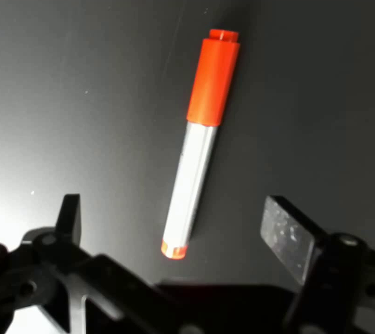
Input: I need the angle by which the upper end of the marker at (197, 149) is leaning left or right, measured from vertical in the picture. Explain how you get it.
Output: Ends: upper (225, 30); lower (172, 259)
Result: 13 deg right
